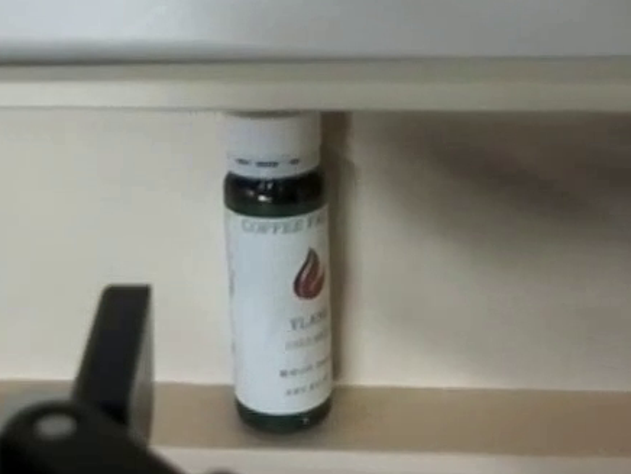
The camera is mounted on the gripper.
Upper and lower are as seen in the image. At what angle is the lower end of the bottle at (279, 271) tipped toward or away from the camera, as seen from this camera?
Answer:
away from the camera by 24°
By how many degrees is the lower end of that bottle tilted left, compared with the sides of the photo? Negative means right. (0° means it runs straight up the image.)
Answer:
-3
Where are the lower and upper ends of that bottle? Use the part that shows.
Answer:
(286, 432) and (272, 113)
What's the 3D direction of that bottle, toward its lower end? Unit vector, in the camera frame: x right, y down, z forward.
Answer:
[0.03, 0.93, 0.38]
